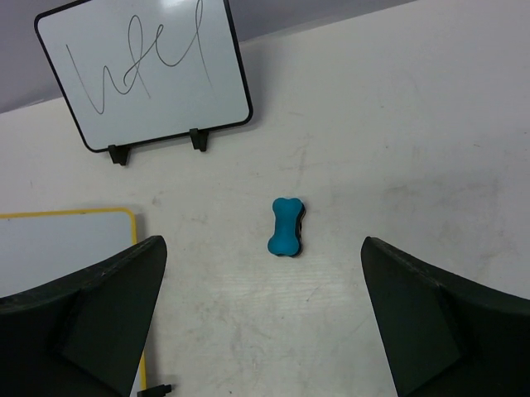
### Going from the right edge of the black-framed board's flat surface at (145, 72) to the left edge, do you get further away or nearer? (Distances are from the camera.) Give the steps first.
Normal (right, down, forward): (-0.22, 0.41, -0.89)
Result: further away

